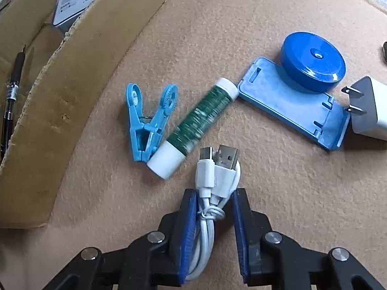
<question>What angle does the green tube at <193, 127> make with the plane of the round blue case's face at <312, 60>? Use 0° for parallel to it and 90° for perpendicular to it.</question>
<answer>7 degrees.</answer>
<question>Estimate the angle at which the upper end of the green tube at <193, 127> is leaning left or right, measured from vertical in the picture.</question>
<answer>Right by 40 degrees.</answer>
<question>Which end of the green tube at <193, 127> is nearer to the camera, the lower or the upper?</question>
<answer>The lower end.</answer>
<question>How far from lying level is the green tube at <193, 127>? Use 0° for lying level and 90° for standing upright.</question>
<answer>1 degree.</answer>
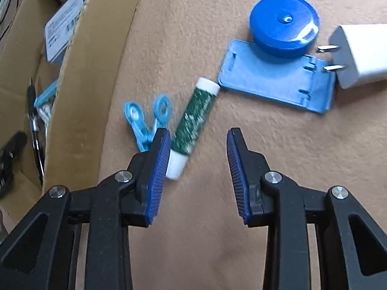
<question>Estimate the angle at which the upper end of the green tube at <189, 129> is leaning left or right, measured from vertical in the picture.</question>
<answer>Right by 21 degrees.</answer>
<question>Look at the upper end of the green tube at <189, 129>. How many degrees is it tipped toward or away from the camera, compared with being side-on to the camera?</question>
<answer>Toward the camera by 7 degrees.</answer>
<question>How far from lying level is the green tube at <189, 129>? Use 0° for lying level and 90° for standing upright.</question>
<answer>3 degrees.</answer>
